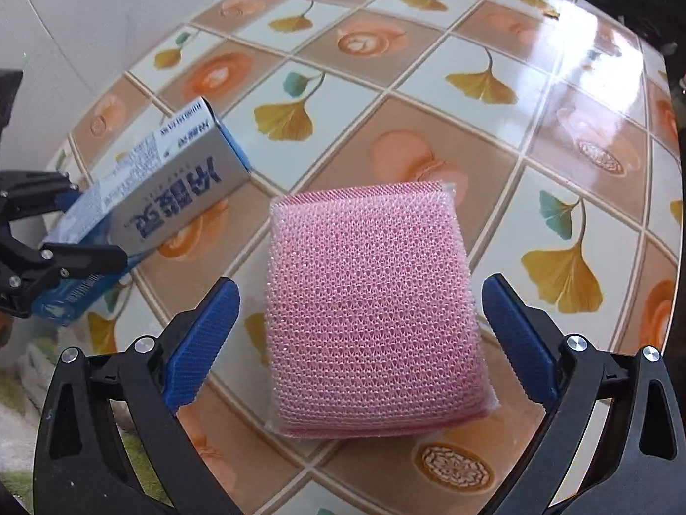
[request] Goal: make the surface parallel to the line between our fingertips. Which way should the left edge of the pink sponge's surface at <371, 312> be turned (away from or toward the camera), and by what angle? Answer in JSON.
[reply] {"turn": "toward", "degrees": 5}
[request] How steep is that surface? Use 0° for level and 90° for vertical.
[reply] 4°
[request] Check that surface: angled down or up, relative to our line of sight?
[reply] up
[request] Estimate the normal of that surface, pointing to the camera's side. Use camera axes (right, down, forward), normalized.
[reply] (-0.14, -0.34, -0.93)
